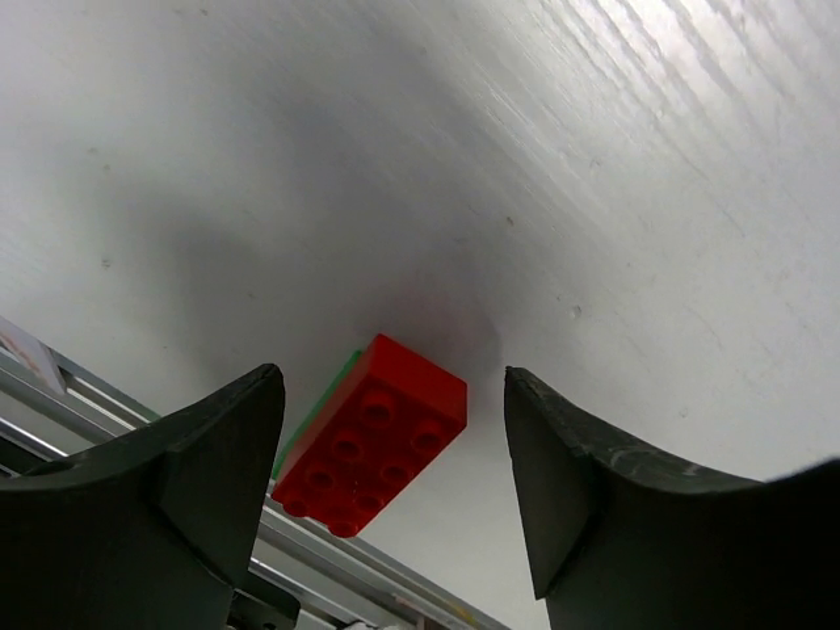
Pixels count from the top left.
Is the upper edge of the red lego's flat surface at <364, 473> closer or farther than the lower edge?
closer
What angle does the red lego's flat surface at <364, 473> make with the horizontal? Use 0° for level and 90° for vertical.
4 deg
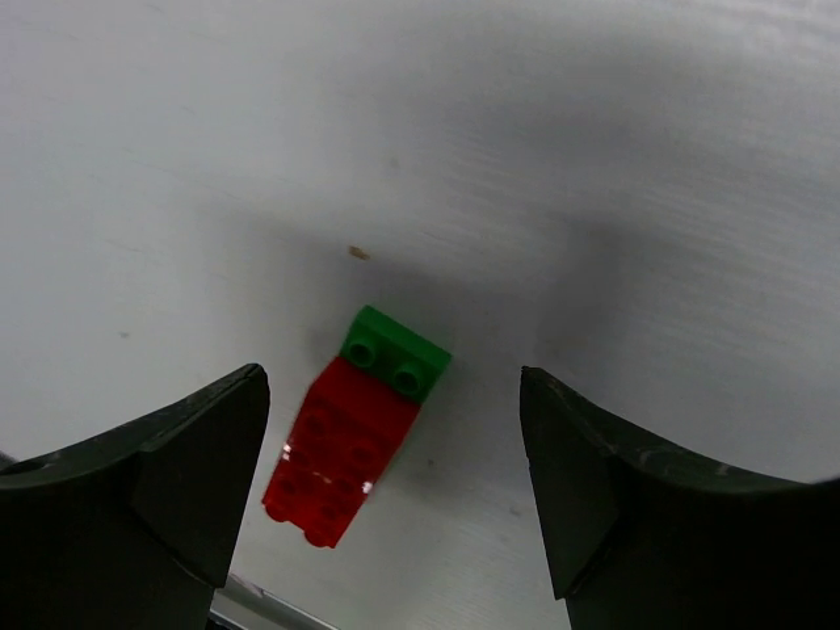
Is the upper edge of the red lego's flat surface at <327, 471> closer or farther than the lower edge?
closer
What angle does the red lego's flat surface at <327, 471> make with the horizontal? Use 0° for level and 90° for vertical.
5 deg
